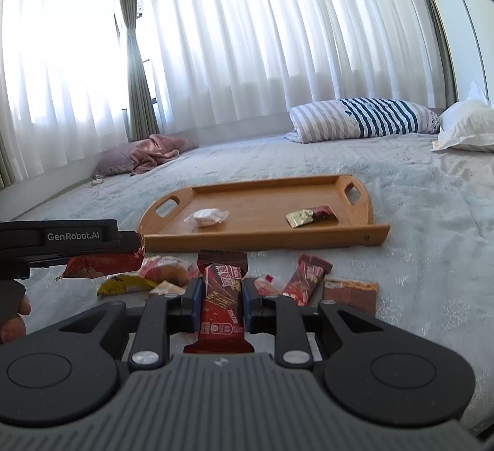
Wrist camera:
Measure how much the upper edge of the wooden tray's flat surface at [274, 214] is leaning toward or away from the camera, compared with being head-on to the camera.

away by 68°

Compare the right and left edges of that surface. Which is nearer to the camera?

right

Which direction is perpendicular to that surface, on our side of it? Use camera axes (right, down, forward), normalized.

(-0.15, -0.91, -0.39)

